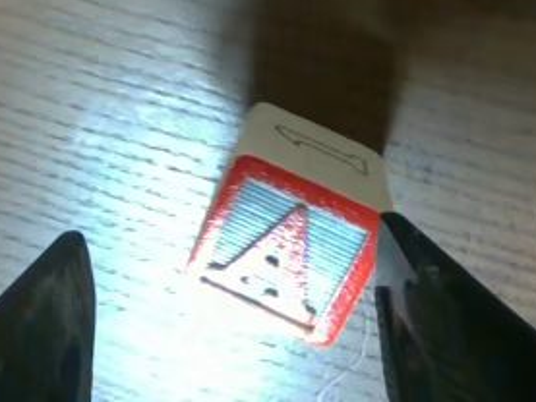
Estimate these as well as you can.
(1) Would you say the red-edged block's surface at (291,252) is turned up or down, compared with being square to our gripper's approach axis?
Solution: Up.
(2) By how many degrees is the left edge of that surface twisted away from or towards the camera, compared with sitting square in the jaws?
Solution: 8 degrees away.
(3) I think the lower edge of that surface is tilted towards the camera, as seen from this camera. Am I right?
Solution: No.
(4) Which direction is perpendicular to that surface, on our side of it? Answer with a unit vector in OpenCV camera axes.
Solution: x=-0.06, y=0.39, z=-0.92
